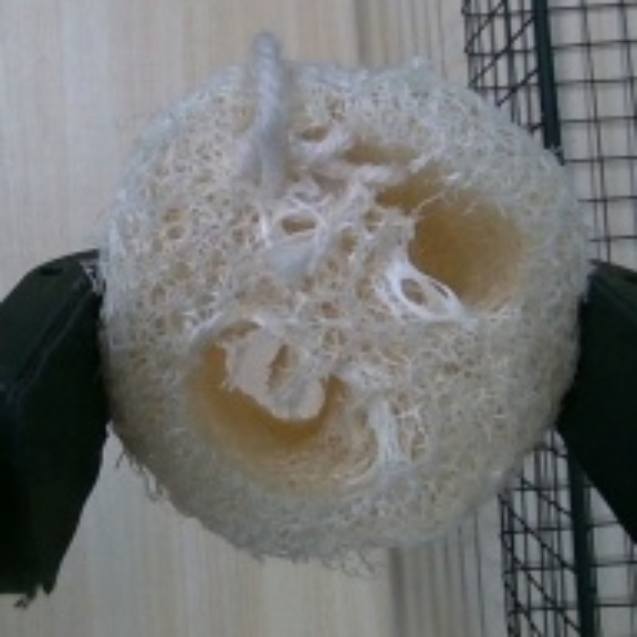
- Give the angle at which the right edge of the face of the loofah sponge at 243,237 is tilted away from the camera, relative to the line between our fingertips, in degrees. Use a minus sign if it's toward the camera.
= 2
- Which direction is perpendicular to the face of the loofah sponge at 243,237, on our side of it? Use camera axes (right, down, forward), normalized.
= (0.11, 0.24, -0.97)
